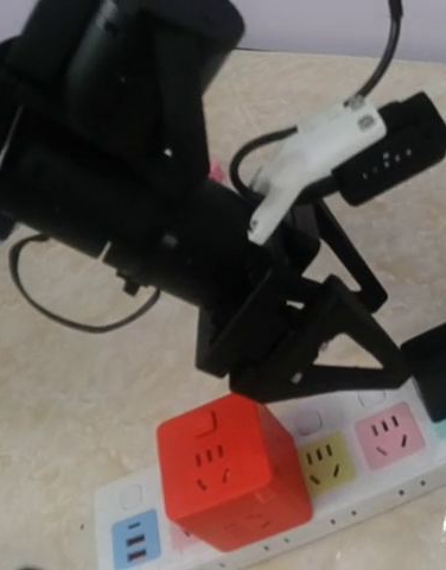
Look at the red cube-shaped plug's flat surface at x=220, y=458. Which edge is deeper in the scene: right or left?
left
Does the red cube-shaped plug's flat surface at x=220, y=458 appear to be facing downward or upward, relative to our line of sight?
up
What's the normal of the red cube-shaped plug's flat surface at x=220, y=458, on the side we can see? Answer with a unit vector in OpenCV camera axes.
[-0.43, -0.62, -0.66]
